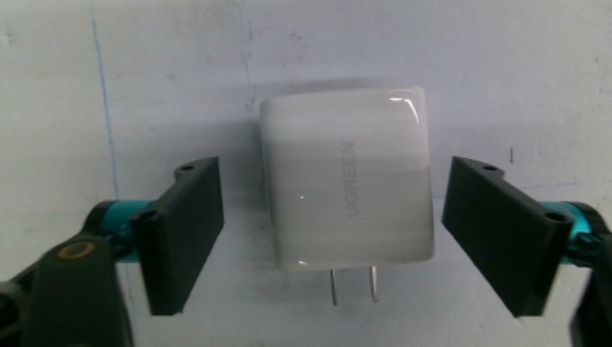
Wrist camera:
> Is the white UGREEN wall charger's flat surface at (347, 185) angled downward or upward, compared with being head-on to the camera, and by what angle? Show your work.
Normal (right, down, forward): [-0.03, 0.05, -1.00]
Result: Down by 5 degrees.
